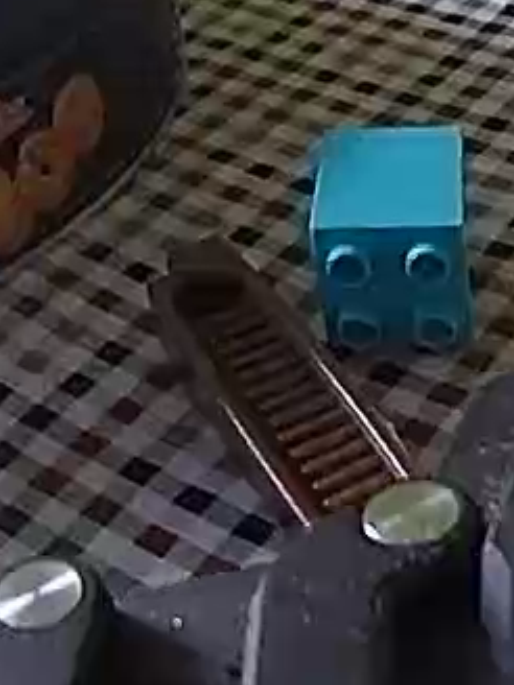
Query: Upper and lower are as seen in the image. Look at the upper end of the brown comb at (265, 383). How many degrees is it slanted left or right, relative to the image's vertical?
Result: Left by 37 degrees
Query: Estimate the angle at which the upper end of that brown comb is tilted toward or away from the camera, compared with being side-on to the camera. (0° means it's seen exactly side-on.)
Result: Away by 48 degrees
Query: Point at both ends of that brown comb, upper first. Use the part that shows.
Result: (172, 250) and (365, 512)
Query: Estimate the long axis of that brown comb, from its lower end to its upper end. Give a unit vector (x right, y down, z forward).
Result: x=-0.40, y=-0.53, z=0.75
